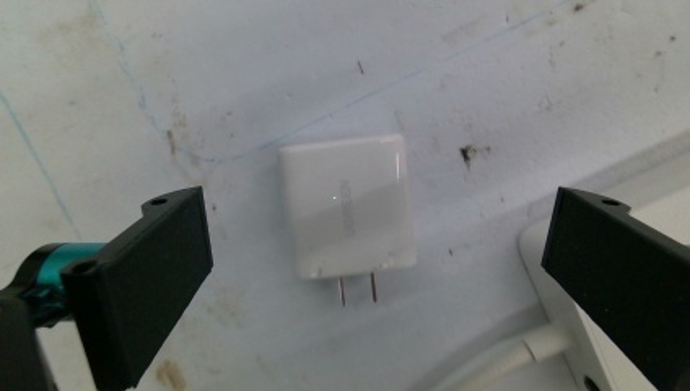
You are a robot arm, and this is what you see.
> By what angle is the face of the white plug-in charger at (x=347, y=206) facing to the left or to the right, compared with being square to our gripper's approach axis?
0 deg.
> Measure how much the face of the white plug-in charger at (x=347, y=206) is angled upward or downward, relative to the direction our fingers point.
15 deg up.
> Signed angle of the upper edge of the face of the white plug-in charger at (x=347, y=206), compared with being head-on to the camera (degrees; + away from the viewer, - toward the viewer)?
-4
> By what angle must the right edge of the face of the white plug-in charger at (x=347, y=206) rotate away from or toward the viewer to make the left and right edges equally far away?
Turn it 1 deg toward the viewer.
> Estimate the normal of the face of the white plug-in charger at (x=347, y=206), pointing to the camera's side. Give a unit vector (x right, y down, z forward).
(0.01, 0.04, -1.00)
